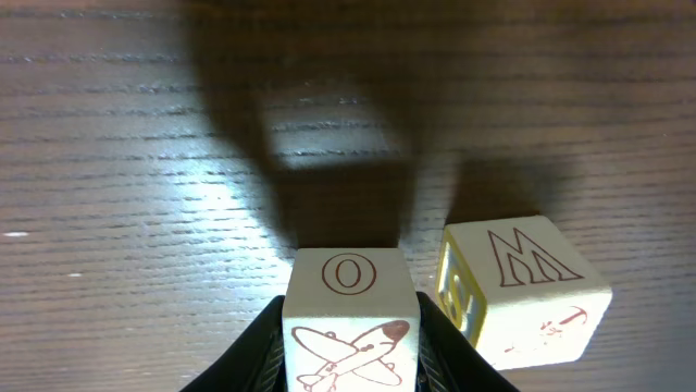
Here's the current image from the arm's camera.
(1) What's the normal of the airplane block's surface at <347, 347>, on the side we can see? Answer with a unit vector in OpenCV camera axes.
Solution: (0.04, 0.38, -0.93)
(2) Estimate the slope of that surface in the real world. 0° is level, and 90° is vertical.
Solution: 11°
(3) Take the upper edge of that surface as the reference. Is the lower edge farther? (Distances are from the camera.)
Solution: Yes
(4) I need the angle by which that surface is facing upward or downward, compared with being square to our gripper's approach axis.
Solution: 3° up
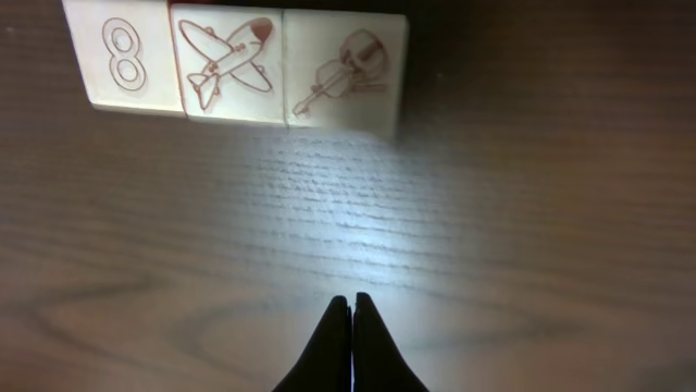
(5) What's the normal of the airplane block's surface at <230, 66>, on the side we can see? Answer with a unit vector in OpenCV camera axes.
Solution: (-0.12, 0.45, -0.88)
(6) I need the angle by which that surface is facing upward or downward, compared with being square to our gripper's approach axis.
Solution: 2° down
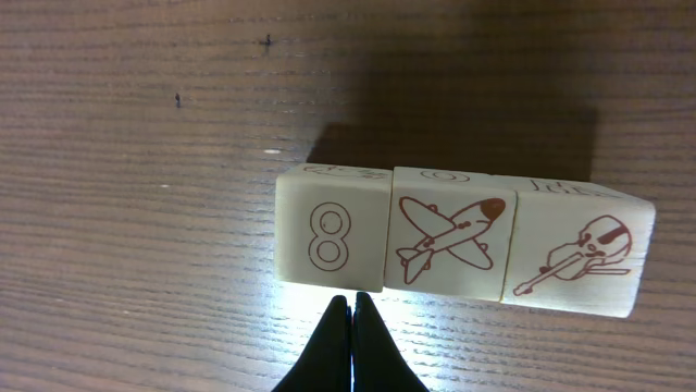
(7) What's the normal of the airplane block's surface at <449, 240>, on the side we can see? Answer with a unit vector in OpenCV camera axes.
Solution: (-0.13, 0.19, -0.97)
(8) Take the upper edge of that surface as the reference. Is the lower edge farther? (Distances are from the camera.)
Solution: Yes
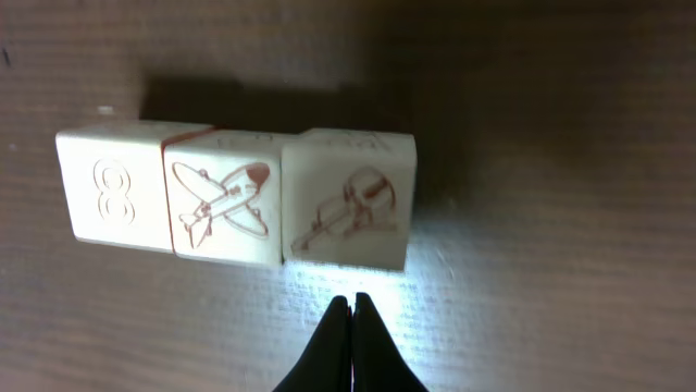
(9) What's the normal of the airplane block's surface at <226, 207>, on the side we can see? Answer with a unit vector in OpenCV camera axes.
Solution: (-0.15, 0.30, -0.94)
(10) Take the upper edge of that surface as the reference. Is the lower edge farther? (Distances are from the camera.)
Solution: Yes
